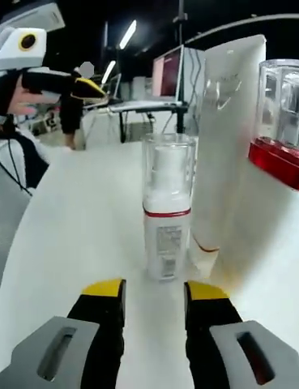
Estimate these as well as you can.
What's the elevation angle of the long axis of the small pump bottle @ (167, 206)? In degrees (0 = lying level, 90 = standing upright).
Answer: 83 degrees
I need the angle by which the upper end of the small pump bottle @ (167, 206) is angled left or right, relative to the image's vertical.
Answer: right by 3 degrees
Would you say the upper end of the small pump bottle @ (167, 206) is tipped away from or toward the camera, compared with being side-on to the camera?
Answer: toward the camera
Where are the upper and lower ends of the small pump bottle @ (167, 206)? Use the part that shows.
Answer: (170, 133) and (162, 280)
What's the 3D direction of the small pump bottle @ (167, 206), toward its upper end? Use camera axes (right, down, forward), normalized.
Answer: [0.00, -0.90, -0.43]
